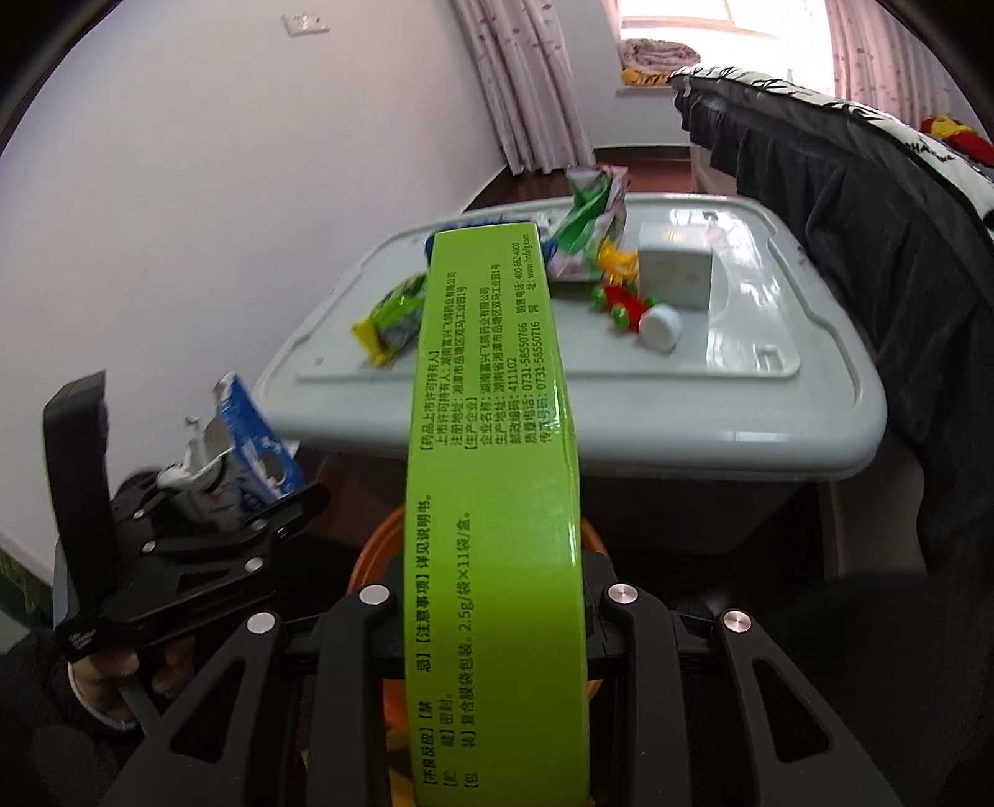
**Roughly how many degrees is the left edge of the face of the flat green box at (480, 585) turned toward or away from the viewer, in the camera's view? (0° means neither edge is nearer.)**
8° away

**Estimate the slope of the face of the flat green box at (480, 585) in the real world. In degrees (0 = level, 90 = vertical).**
18°

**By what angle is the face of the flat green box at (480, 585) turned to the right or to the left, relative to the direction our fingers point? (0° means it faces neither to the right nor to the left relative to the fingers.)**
6° left

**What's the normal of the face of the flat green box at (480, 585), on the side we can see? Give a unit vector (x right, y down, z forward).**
(-0.09, -0.47, -0.88)

